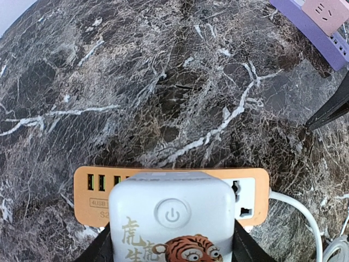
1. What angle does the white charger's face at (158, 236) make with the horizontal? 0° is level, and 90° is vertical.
5 degrees
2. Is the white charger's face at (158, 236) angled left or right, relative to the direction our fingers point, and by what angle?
Right by 3 degrees
